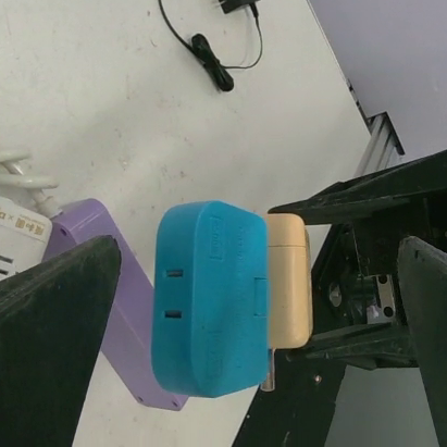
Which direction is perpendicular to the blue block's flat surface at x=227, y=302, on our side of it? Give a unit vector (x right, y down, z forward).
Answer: [0.80, -0.08, -0.60]
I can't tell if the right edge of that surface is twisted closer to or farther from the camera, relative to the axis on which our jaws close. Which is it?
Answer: farther
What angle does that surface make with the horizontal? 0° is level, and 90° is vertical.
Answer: 6 degrees
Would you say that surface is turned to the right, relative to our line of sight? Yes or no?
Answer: yes
